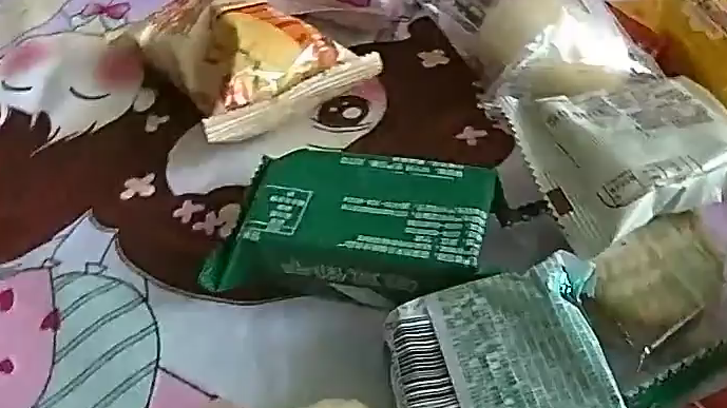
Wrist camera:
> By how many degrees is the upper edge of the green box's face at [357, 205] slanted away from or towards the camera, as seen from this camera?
46 deg away from the camera
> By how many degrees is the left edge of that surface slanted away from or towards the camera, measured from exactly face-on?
6 deg away from the camera
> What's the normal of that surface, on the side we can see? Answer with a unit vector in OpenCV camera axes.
[-0.07, -0.72, -0.69]
